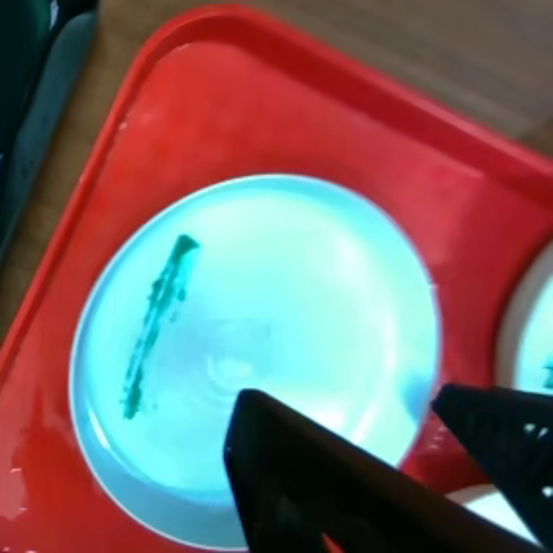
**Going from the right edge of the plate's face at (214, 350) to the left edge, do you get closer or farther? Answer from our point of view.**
closer

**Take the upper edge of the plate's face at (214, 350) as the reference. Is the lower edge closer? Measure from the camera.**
no

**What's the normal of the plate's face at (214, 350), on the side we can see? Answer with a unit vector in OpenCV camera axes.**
[0.56, 0.23, -0.80]

